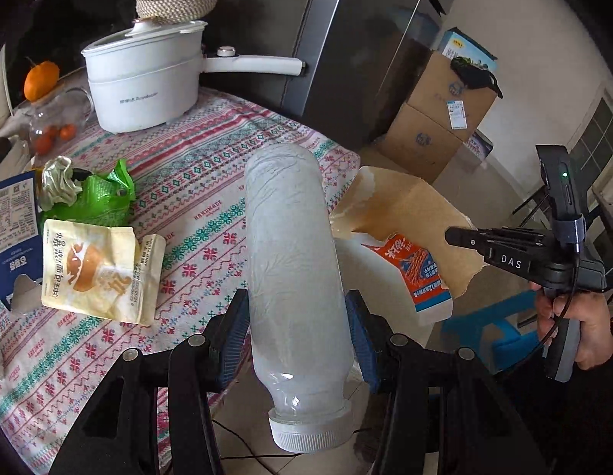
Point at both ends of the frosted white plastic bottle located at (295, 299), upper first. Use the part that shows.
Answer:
(276, 144) and (319, 450)
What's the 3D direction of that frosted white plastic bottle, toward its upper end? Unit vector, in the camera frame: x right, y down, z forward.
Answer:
(-0.15, -0.89, 0.43)
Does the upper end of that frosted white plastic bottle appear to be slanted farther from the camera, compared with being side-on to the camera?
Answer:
Yes.
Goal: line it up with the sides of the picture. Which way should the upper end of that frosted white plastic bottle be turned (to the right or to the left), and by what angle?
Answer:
Turn it to the right by 8°.
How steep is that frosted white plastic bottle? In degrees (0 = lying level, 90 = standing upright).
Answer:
6°.
